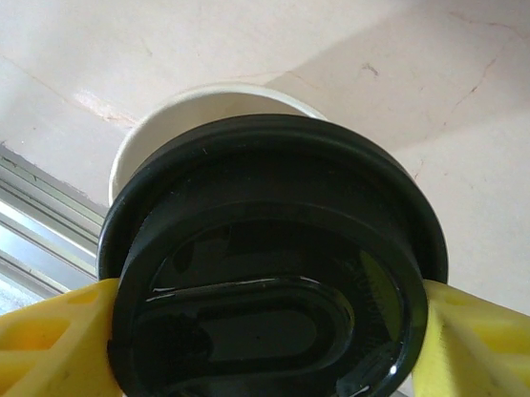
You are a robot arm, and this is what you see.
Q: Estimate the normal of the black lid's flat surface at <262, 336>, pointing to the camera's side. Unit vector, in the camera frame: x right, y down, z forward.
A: (0.04, 0.38, -0.93)
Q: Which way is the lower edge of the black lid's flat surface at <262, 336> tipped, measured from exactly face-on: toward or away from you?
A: Away.
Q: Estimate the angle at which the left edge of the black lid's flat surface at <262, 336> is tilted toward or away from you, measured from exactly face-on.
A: Toward by 2 degrees.
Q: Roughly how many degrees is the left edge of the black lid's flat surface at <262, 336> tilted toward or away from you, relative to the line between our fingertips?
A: Toward by 3 degrees.
